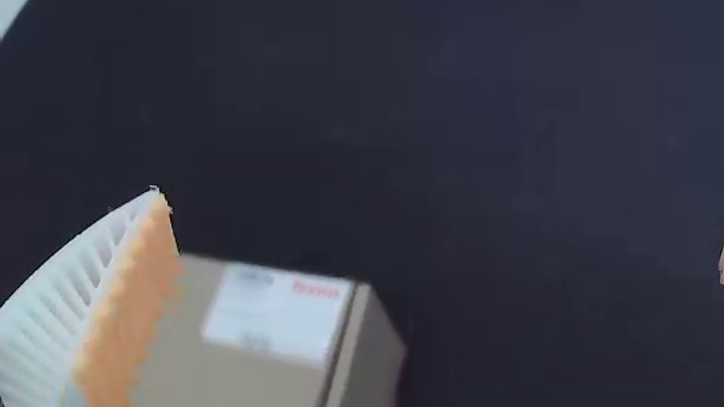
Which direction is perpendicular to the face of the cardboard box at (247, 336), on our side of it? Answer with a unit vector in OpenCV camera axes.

(-0.26, -0.51, -0.82)

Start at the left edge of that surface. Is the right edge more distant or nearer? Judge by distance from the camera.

Nearer.

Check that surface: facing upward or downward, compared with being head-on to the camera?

Upward.

